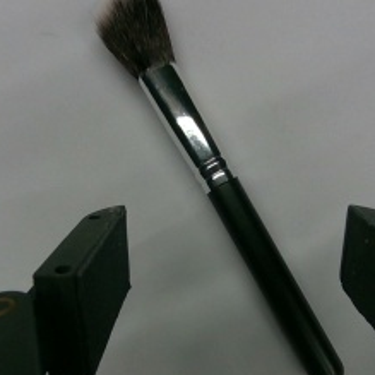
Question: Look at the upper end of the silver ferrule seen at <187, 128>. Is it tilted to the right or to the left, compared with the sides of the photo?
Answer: to the left

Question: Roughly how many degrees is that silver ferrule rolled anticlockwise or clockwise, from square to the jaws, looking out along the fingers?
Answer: anticlockwise by 32°

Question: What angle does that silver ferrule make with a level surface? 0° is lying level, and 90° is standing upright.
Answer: 1°

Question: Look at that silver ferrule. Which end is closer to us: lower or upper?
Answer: the lower end

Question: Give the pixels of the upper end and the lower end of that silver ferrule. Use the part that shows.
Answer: <151, 68> and <220, 184>

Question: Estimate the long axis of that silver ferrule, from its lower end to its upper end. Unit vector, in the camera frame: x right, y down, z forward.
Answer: (-0.50, -0.86, 0.12)

